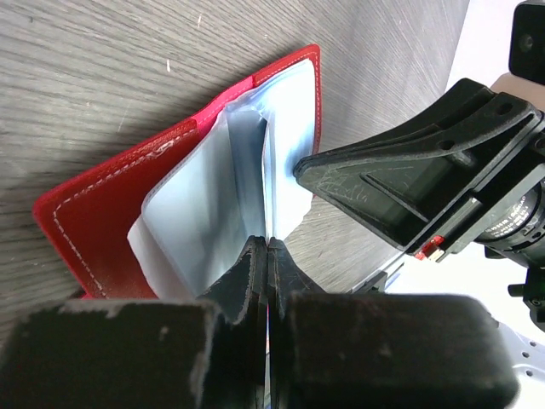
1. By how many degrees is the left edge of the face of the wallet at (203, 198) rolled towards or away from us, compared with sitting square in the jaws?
52° towards us
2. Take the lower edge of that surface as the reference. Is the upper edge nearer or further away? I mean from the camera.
nearer
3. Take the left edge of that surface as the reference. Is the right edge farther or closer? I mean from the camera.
farther
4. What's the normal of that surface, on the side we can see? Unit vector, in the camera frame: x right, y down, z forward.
x=0.80, y=0.22, z=-0.56
